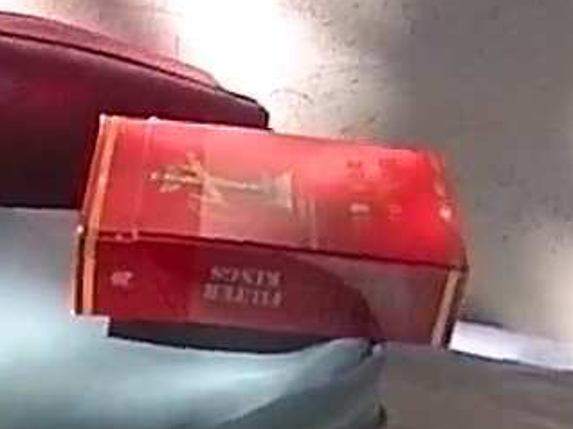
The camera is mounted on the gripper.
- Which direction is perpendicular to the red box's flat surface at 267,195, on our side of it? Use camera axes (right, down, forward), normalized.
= (0.14, -0.84, -0.53)
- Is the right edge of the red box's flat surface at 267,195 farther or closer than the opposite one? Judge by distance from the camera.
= Farther
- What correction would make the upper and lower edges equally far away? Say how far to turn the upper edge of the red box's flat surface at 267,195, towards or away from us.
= Turn it 59 degrees towards us
